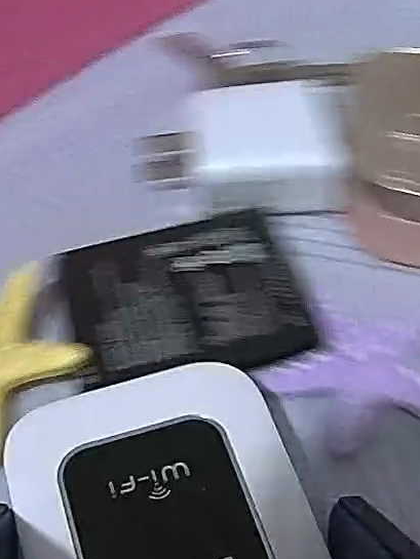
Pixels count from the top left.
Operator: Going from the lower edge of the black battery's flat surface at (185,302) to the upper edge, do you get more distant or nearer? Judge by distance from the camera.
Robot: more distant
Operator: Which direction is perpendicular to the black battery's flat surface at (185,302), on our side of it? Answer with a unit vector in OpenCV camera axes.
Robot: x=-0.08, y=-0.67, z=-0.74
